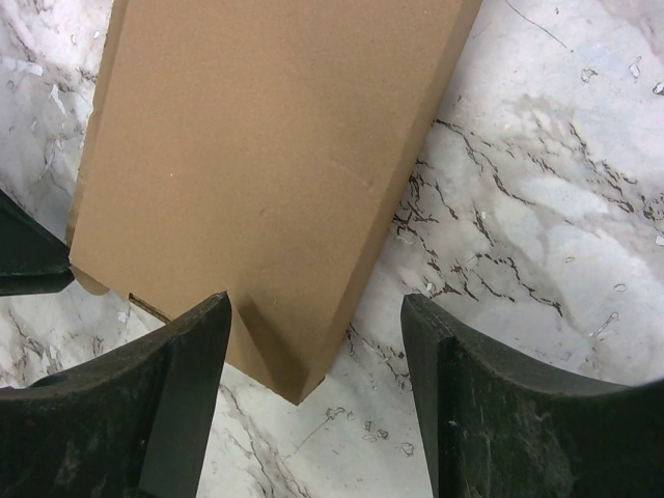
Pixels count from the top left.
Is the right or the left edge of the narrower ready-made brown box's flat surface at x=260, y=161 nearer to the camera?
the right edge

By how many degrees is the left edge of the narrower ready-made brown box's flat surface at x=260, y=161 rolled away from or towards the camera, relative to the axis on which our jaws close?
22° away from the camera

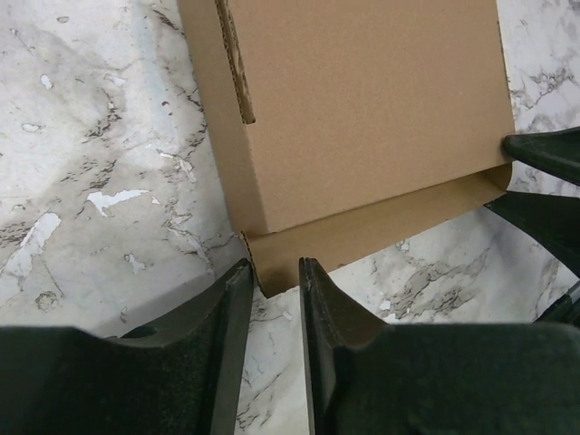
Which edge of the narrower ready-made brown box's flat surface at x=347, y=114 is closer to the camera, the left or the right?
the left edge

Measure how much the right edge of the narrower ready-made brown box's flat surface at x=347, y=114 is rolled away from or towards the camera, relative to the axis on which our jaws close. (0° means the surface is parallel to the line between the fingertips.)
31° away from the camera

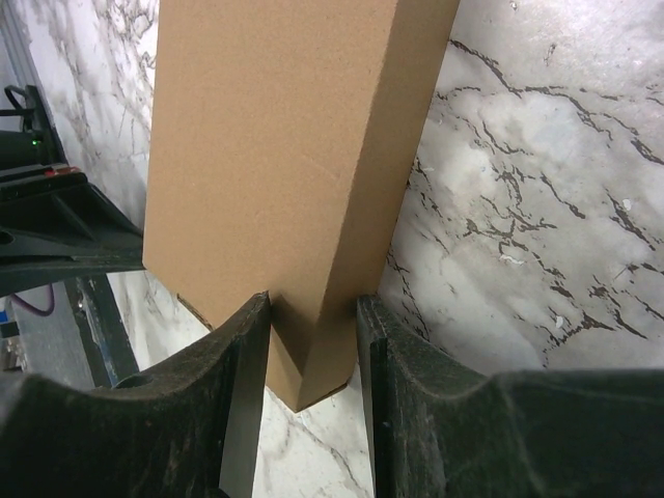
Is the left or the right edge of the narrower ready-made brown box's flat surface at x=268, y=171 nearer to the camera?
the right edge

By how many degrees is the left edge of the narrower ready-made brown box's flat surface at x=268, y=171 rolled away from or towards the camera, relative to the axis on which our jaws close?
42° away from the camera

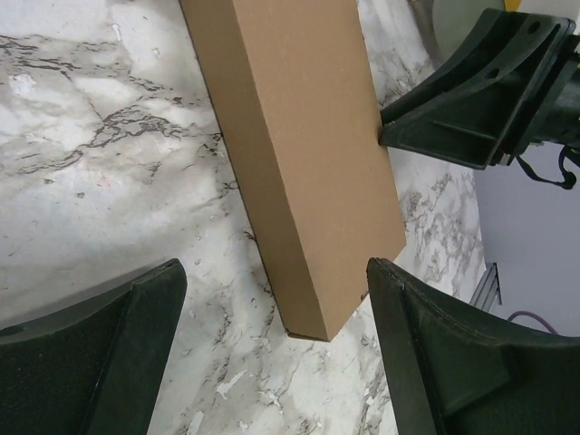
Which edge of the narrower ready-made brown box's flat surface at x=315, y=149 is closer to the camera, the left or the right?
the left edge

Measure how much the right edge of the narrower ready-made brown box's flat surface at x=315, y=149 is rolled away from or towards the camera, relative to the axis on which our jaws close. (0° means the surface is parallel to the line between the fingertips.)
51° away from the camera

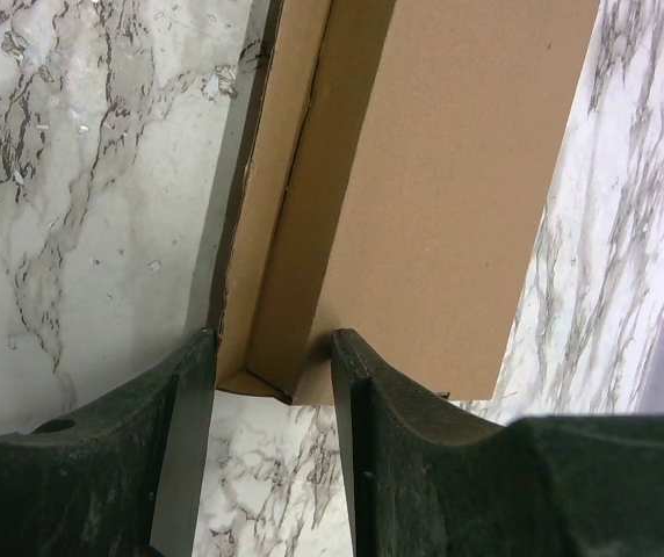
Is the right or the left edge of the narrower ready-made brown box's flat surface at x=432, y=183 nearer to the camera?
the left edge

